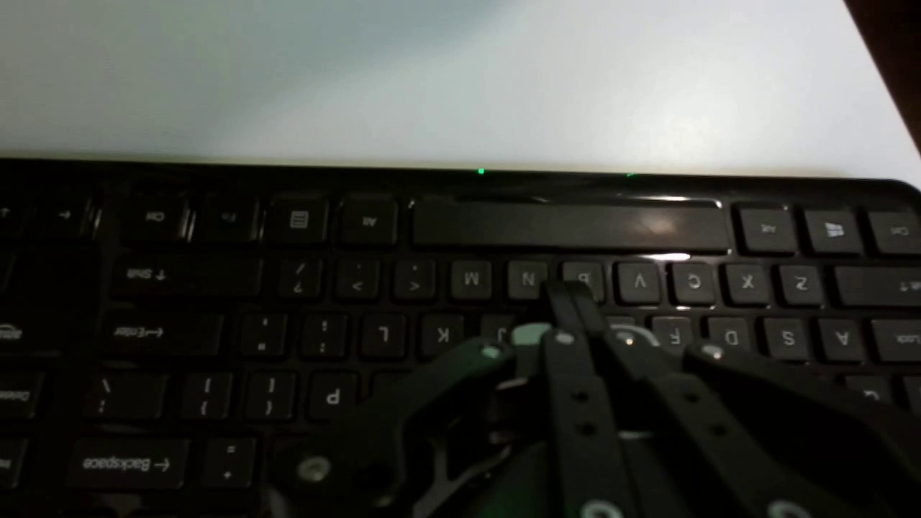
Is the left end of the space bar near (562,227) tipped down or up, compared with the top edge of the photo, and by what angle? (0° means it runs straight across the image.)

Up by 1 degree

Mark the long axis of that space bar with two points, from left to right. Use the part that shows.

(412,225) and (729,229)

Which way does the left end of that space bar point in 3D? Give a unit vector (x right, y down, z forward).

[-1.00, -0.01, -0.04]

